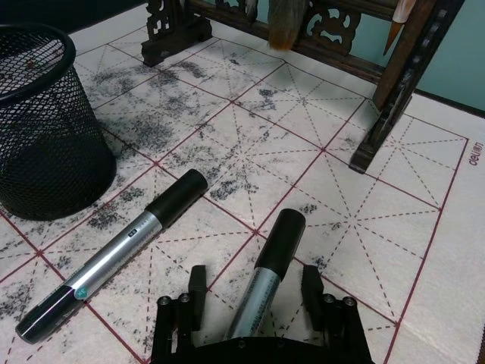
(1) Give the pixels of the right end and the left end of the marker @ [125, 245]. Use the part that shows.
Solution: [202, 175] and [22, 339]
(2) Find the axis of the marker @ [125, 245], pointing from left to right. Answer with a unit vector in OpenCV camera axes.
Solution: [0.60, -0.62, 0.50]
